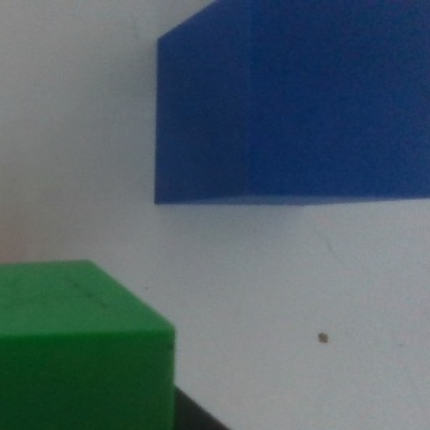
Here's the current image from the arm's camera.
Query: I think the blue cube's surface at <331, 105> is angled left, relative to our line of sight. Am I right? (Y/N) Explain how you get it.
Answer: Normal (right, down, forward): [0.45, -0.02, -0.89]
Result: N
